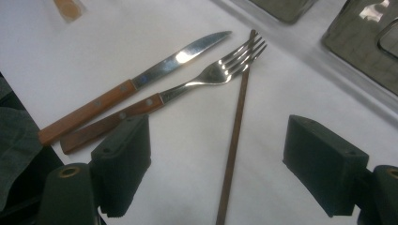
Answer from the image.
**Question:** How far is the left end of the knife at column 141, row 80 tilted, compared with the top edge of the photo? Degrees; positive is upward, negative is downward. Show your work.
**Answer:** Ends: left column 39, row 140; right column 229, row 29
Result: -30

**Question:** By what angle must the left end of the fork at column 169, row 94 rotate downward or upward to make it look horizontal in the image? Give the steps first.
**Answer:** Ends: left column 60, row 146; right column 268, row 48
Result: Turn it up by 25 degrees

